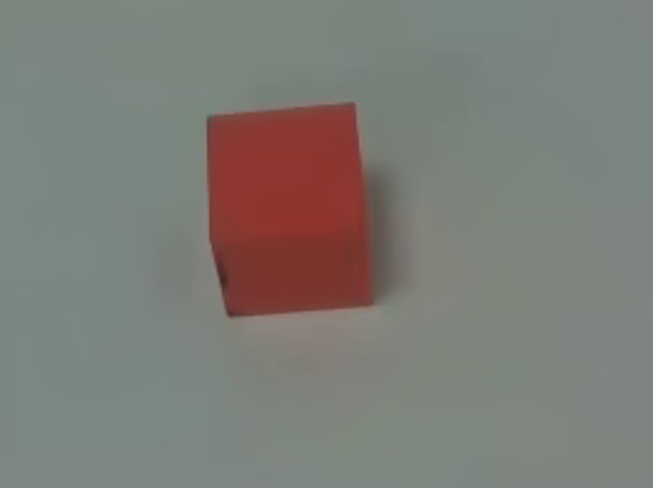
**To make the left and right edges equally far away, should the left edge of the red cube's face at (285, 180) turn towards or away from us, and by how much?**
turn it 3° towards us

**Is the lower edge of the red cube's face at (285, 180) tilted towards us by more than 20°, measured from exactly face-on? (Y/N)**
Y

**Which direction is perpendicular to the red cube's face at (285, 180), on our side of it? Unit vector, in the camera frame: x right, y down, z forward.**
(-0.03, -0.47, -0.88)

